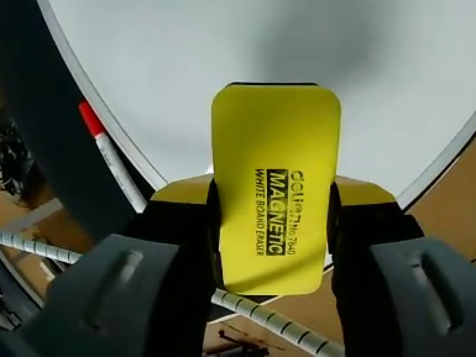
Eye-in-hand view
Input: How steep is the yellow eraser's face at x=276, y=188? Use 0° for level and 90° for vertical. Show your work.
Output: Normal (right, down, forward): x=-0.13, y=0.39, z=-0.91
Up: x=-0.17, y=0.40, z=-0.90
Result: 3°
